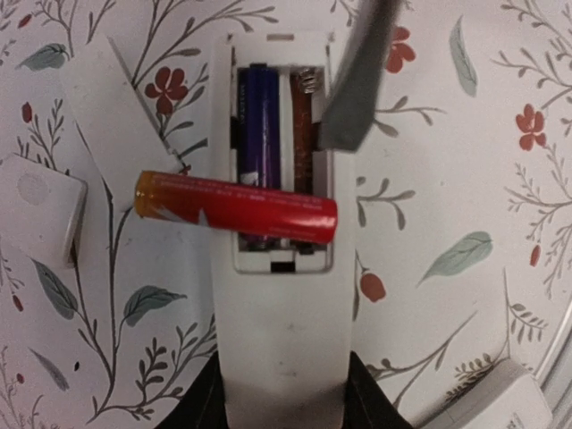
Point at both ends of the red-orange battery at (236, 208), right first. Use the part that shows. (336, 225) and (136, 191)
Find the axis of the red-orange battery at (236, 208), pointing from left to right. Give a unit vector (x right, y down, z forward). x=0.98, y=0.17, z=0.11
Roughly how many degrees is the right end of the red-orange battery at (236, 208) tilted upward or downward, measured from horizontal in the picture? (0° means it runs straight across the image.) Down by 10 degrees
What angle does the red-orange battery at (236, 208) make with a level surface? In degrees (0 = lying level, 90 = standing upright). 6 degrees
